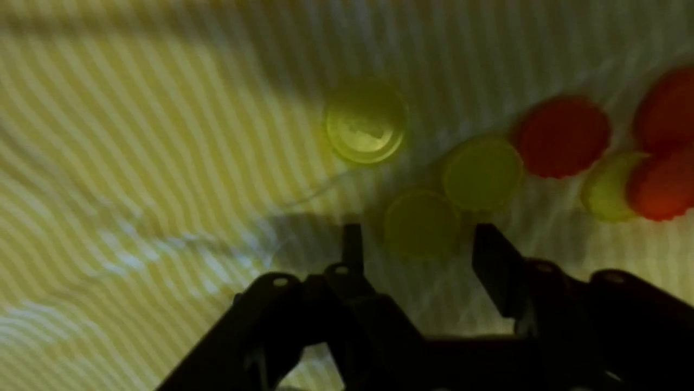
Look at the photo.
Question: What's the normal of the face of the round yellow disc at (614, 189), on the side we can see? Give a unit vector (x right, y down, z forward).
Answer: x=-0.07, y=0.38, z=-0.92

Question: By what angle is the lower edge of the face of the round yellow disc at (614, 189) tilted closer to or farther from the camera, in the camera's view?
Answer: 25 degrees farther.

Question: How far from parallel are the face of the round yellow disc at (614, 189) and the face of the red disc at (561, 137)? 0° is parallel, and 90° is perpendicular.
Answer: 2 degrees.

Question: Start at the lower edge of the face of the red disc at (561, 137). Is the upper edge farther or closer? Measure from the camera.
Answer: Closer.

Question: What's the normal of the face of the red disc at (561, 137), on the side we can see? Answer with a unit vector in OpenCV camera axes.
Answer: x=-0.04, y=0.38, z=-0.92

